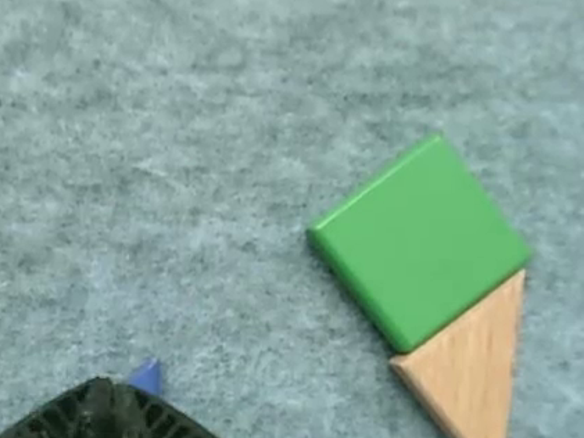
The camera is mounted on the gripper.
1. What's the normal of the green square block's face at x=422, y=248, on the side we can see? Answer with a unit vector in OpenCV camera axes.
[0.21, -0.12, -0.97]
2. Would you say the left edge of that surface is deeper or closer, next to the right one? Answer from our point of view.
closer
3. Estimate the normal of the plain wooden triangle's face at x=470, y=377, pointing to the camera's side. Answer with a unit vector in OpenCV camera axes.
[0.22, -0.12, -0.97]
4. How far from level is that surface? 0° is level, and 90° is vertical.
2 deg
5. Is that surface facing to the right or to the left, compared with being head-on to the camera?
right
